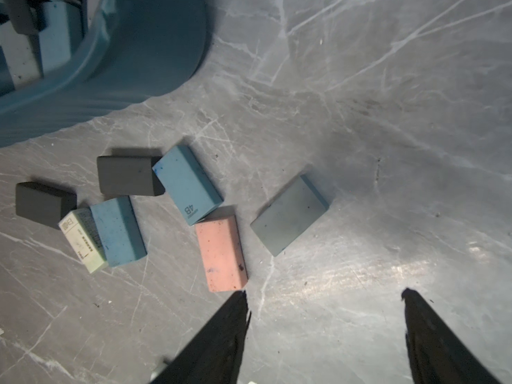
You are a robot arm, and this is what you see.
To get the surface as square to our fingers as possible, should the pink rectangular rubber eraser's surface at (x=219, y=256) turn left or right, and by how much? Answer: Turn it 10° right.
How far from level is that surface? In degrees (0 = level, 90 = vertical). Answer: 0°.
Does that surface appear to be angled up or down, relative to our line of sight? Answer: Down.
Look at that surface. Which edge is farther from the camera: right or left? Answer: Left.
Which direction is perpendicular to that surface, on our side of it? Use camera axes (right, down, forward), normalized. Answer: [-0.45, 0.18, -0.88]
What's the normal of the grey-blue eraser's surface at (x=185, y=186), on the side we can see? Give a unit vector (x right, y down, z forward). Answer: [-0.44, 0.19, -0.88]
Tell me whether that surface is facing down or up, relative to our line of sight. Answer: Down.
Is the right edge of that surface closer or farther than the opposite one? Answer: Closer.
